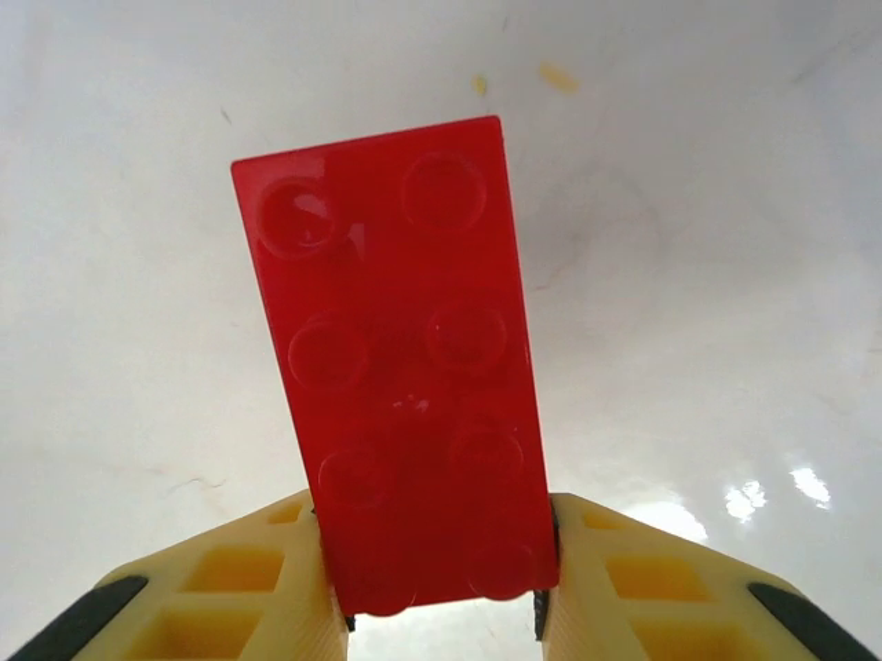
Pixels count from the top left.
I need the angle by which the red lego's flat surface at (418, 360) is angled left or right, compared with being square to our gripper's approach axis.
Right by 1°.
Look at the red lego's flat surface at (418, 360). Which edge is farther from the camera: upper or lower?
The lower edge.
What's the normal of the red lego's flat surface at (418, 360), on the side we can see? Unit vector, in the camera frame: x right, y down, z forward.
(0.02, 0.21, -0.98)
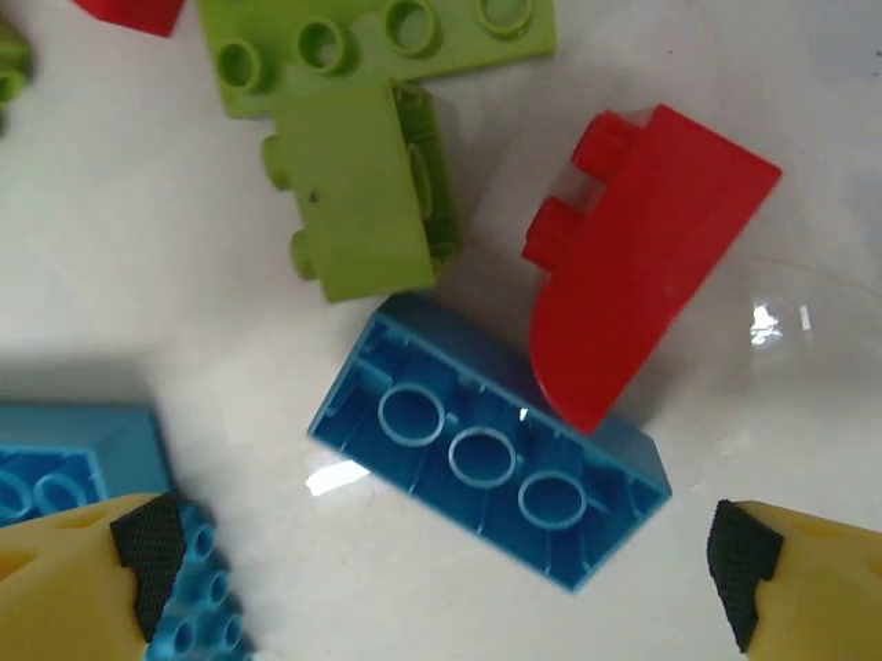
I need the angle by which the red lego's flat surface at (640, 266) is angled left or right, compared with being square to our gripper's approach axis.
Left by 10°.
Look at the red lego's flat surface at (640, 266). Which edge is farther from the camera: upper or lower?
The lower edge.
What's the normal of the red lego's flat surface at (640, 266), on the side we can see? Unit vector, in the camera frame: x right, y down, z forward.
(-0.18, 0.29, -0.94)
